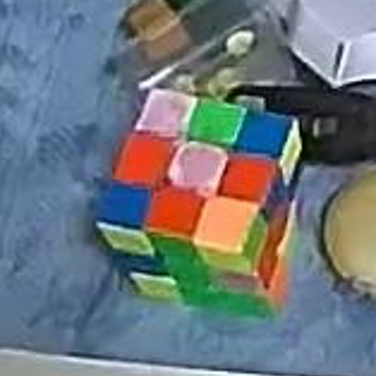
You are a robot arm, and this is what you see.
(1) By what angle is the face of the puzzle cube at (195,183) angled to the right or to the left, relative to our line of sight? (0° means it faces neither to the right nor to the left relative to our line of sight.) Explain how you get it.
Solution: Normal (right, down, forward): [-0.21, -0.48, -0.85]
Result: to the left by 14 degrees
